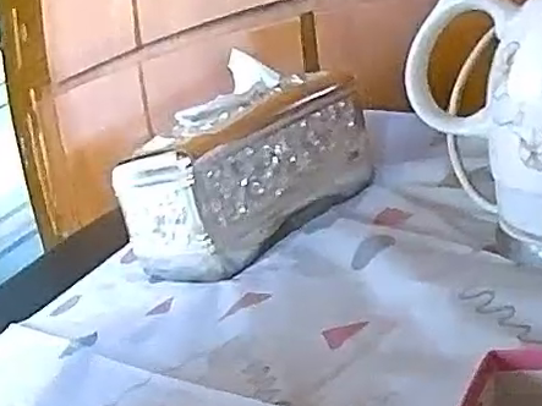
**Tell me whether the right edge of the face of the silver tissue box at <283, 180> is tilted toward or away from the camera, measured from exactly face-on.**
Away from the camera

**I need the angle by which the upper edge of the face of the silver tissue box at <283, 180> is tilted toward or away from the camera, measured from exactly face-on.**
0 degrees

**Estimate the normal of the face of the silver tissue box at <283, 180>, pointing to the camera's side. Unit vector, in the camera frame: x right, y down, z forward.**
(0.60, 0.01, -0.80)

